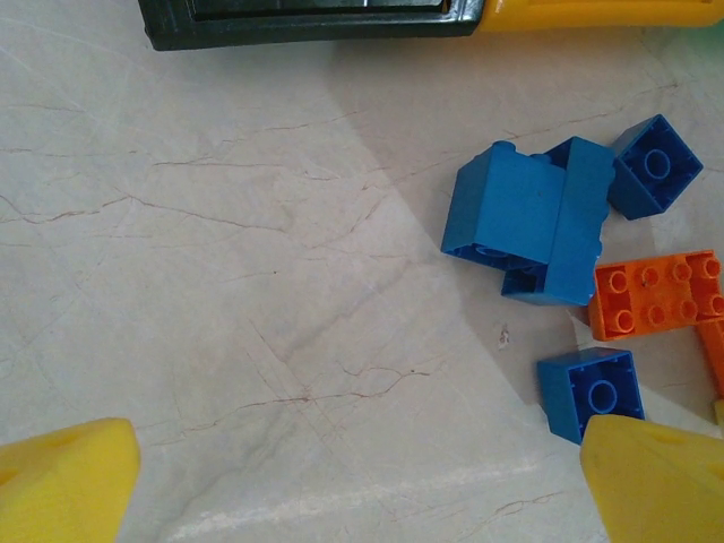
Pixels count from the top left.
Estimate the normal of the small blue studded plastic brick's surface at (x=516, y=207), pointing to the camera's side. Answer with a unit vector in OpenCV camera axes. [0.20, -0.08, -0.98]
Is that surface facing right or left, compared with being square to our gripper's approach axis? Right
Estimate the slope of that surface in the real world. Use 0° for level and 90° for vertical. 1 degree
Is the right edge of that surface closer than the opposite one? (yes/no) No
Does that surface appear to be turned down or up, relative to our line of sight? Up
